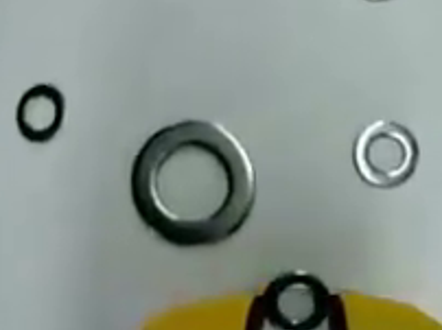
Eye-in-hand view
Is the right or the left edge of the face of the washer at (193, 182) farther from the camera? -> Left
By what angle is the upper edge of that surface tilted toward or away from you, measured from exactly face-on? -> 3 deg away
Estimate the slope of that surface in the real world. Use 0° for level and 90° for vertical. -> 0 deg
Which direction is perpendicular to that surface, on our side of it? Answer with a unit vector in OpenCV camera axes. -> [-0.11, -0.09, -0.99]
